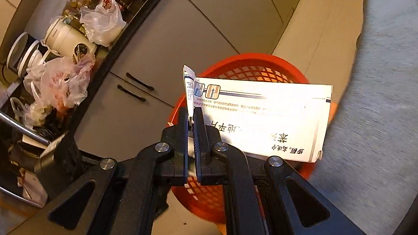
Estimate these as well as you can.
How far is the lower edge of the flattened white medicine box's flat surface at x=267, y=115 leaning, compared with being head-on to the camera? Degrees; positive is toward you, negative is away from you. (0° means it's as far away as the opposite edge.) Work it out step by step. Normal (right, down, forward): (-0.38, -0.10, -0.92)
Result: 5
